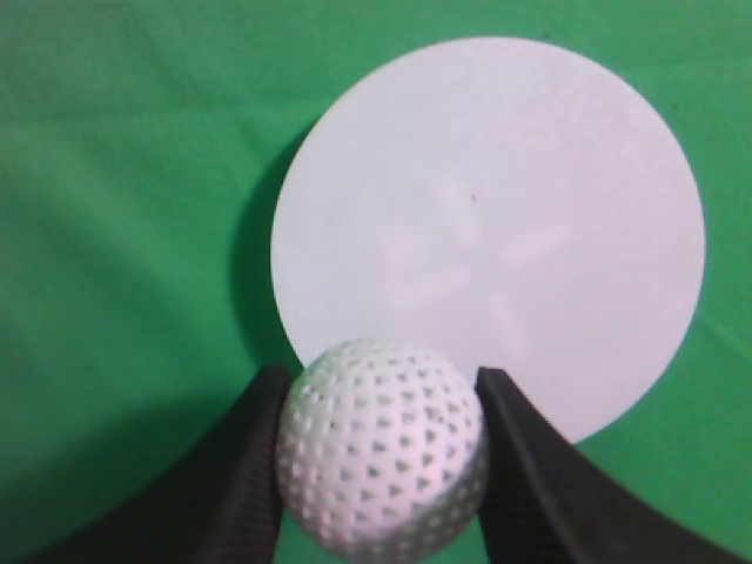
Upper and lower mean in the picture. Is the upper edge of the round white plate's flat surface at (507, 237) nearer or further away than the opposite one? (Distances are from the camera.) Nearer
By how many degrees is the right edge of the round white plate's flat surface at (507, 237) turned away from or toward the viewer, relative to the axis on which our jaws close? 6° toward the viewer
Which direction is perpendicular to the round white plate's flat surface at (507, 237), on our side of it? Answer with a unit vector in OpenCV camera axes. [-0.10, 0.24, -0.96]
